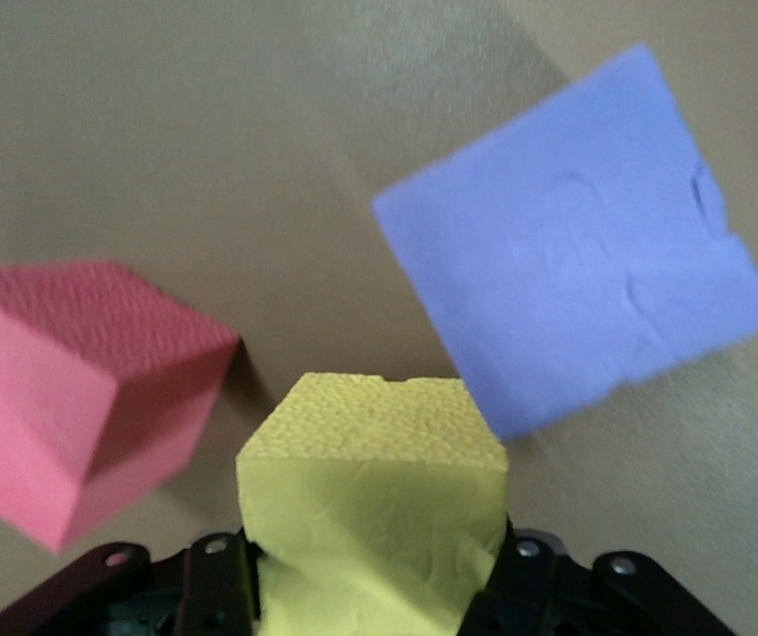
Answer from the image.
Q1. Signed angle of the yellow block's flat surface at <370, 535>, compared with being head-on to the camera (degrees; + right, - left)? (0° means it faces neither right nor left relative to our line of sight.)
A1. -13

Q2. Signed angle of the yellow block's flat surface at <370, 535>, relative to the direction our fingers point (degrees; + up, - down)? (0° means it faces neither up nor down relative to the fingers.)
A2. -9

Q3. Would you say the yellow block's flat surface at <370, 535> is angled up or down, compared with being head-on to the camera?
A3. down

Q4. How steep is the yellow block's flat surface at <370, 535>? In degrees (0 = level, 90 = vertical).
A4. 7 deg

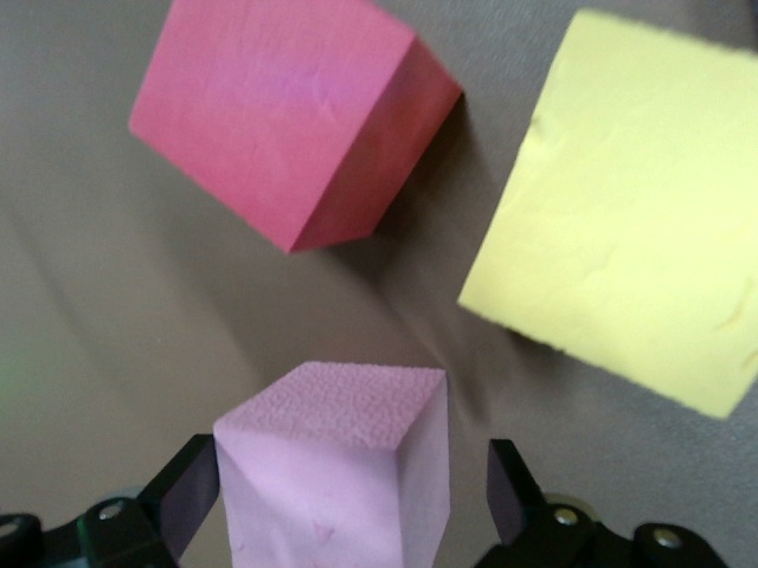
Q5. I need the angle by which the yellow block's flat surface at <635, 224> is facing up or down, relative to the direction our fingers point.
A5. down by 7 deg

